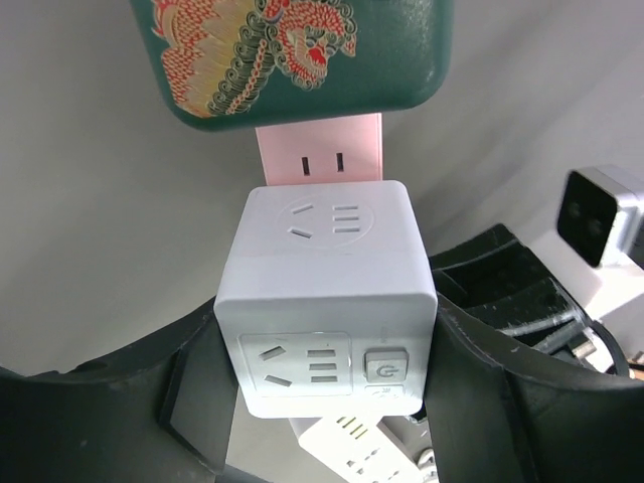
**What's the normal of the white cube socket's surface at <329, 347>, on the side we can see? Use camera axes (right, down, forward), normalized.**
[-0.01, 0.56, -0.83]

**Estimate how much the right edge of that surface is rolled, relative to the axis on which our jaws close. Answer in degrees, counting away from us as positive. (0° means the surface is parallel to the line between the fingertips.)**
1

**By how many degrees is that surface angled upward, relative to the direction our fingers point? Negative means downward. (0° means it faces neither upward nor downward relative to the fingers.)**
16

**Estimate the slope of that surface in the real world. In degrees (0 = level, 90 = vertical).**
24°.

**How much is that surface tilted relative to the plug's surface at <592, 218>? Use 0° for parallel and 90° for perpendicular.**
87°.

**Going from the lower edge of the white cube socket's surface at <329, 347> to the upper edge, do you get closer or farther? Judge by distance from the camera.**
Closer.

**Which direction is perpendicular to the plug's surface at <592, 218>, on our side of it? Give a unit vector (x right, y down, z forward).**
[-0.99, 0.11, 0.03]

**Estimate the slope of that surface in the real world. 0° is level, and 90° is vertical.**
70°.

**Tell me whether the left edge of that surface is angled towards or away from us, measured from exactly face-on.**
Away from us.

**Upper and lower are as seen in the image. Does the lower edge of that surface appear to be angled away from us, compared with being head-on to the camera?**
Yes.

